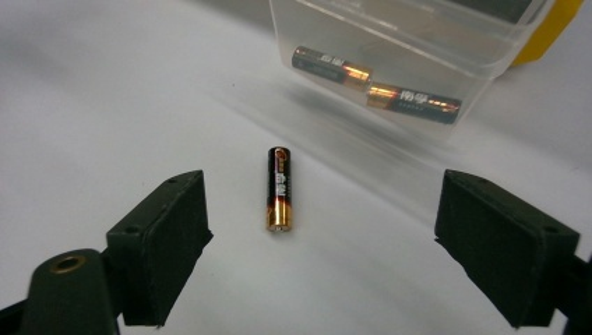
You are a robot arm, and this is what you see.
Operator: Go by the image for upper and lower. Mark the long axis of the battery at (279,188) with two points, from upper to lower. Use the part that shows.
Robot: (279,147) and (279,231)
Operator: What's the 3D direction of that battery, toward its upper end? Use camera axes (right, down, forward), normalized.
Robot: x=-0.02, y=-0.91, z=0.42
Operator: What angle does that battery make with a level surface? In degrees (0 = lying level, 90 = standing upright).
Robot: 3°.
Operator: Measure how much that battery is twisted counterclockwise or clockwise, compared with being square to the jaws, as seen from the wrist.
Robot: 2° counterclockwise.
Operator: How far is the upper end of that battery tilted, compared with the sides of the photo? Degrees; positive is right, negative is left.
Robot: 0
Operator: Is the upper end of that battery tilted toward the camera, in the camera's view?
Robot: No.
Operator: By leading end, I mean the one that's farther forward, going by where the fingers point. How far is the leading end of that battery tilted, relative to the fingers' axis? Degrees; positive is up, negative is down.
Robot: 47
